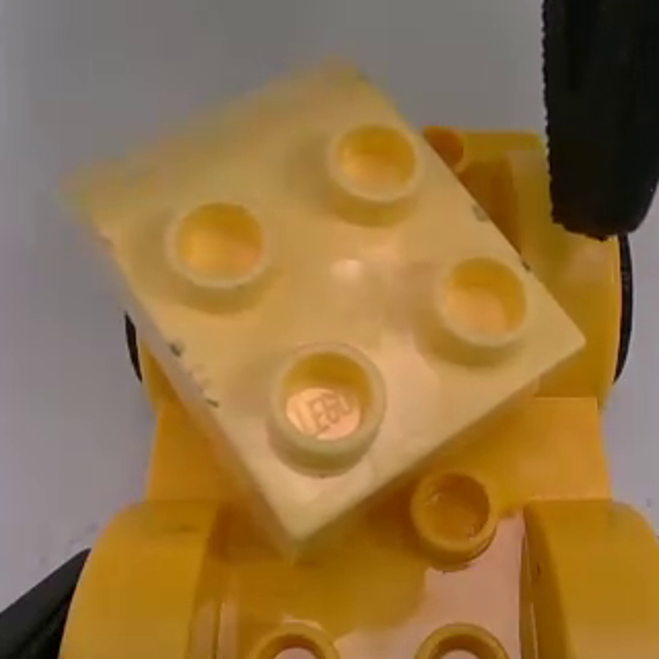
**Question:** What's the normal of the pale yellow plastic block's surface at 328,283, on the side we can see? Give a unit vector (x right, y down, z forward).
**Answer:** [-0.01, -0.38, -0.92]

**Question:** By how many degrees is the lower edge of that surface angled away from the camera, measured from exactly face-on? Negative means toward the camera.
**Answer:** -26

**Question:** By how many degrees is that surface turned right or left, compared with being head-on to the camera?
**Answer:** Left by 1 degree

